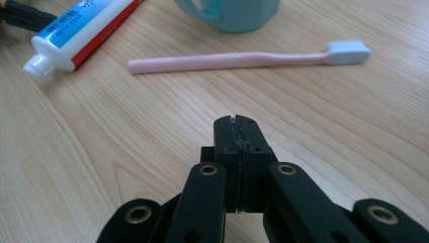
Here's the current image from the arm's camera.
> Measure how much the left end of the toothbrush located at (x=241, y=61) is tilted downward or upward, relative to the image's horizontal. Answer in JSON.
{"direction": "down", "degrees": 2}
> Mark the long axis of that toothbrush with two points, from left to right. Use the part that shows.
(x=128, y=66) and (x=370, y=56)
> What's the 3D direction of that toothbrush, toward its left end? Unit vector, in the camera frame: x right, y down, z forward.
x=-0.99, y=0.00, z=0.17
